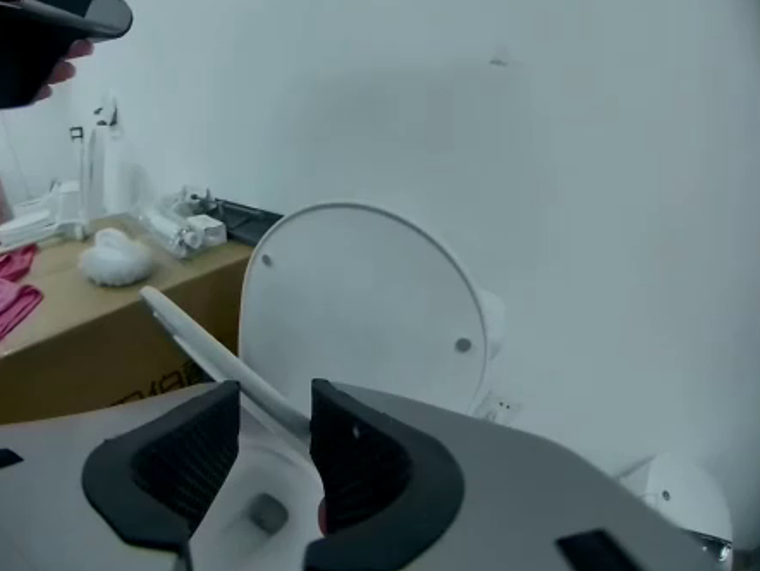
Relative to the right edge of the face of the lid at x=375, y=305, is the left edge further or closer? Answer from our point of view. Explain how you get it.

Normal (right, down, forward): (-0.36, 0.28, -0.89)
Result: further

